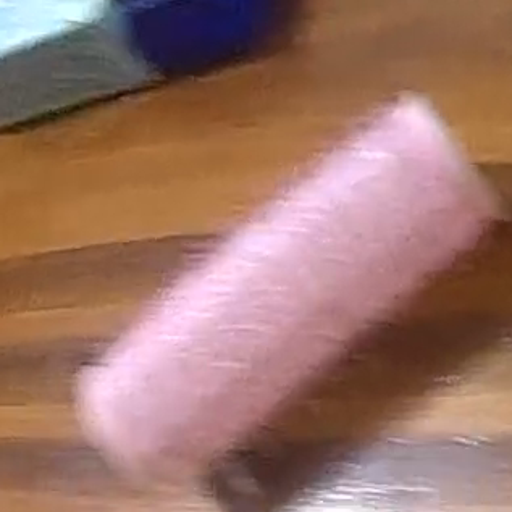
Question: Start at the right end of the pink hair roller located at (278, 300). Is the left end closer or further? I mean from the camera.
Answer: further

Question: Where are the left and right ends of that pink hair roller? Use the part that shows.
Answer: (109, 464) and (459, 145)

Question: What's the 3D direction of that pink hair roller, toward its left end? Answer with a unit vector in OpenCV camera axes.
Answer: [-0.75, 0.64, 0.16]

